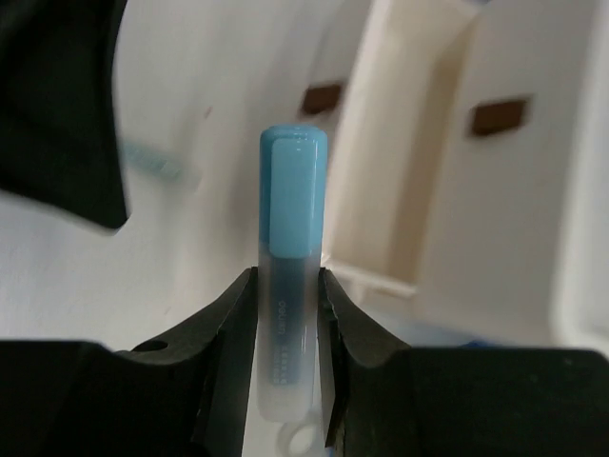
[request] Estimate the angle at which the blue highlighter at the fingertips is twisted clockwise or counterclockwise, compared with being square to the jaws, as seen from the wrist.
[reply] clockwise by 3°
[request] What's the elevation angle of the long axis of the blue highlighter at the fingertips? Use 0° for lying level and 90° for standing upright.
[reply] 18°
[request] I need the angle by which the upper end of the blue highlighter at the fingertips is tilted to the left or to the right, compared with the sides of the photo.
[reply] to the right by 2°
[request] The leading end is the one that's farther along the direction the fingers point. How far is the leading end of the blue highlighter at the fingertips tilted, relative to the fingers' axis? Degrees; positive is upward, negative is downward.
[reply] 56
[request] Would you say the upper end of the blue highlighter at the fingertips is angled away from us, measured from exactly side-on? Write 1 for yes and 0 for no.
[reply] 0
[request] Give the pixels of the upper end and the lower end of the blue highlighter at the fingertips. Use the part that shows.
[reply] column 296, row 125 and column 283, row 422
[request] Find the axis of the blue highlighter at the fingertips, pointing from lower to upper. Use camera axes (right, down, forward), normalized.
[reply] [0.05, -0.96, -0.28]
